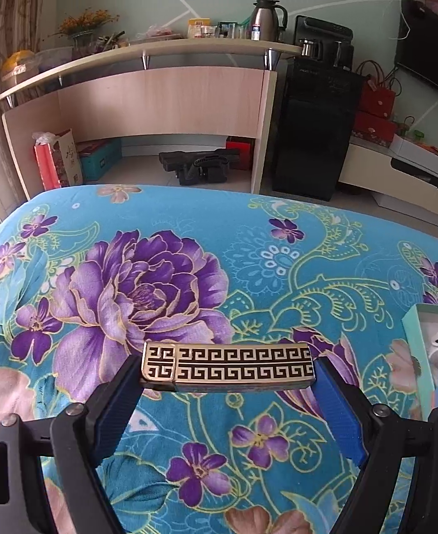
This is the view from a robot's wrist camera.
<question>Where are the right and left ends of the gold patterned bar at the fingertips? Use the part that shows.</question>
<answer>(314, 365) and (140, 366)</answer>
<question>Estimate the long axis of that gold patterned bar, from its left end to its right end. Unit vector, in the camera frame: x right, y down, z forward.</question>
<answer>[1.00, 0.03, 0.04]</answer>
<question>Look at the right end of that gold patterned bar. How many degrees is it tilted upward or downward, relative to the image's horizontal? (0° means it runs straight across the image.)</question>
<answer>0 degrees</answer>
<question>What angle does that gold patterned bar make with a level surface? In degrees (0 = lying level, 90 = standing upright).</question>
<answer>0 degrees</answer>
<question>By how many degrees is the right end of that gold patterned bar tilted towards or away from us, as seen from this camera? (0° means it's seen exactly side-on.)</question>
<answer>away from us by 5 degrees</answer>
